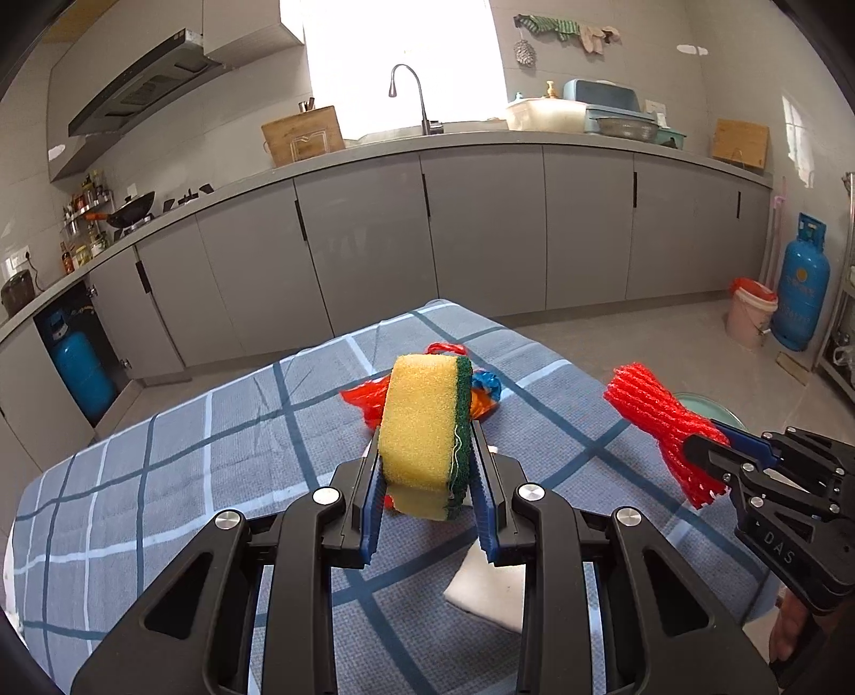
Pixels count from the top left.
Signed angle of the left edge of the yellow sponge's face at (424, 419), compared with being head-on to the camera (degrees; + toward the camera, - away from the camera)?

-6

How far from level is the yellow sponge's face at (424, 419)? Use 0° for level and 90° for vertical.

19 degrees.

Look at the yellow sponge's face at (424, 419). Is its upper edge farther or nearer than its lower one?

Farther.

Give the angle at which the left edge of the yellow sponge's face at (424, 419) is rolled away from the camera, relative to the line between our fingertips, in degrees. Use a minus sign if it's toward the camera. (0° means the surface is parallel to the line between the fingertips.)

6

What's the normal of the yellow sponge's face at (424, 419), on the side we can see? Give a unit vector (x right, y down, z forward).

x=-0.09, y=-0.60, z=-0.80

